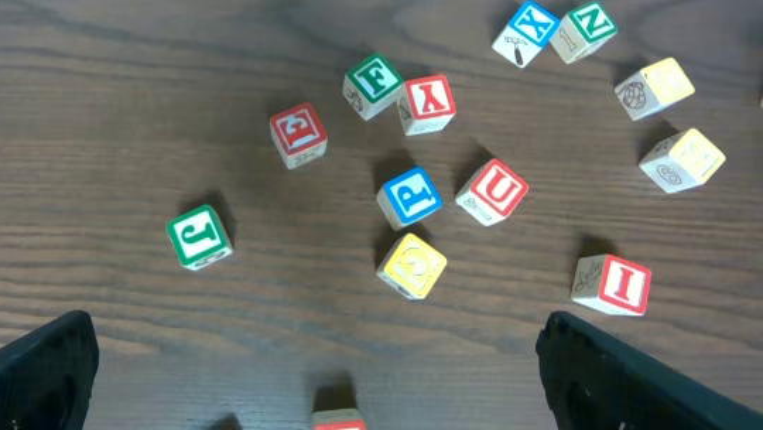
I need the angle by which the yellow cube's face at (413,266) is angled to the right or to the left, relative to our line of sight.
to the right by 15°
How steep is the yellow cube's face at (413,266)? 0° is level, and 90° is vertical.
1°
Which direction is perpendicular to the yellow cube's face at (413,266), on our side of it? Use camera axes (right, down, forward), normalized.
[0.19, -0.18, -0.97]
